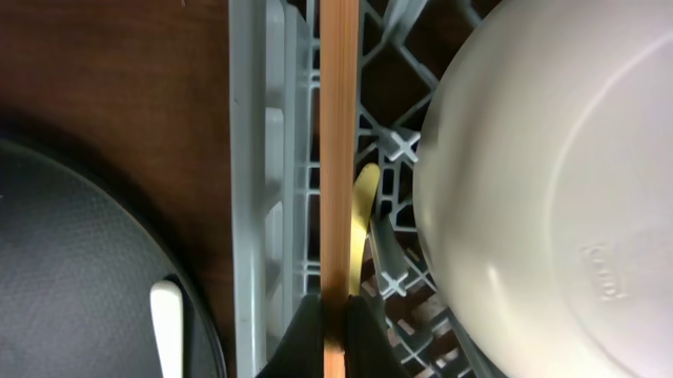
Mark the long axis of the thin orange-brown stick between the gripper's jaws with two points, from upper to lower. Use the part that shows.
column 338, row 0 and column 334, row 377
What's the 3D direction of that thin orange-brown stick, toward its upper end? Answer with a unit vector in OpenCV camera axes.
x=0.01, y=-0.97, z=-0.25
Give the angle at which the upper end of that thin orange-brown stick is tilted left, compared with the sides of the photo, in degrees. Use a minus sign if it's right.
-1
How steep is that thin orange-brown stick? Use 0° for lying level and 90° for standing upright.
4°
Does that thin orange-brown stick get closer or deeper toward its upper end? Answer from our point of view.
Closer
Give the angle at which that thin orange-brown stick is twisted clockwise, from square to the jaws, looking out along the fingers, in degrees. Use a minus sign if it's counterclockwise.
0
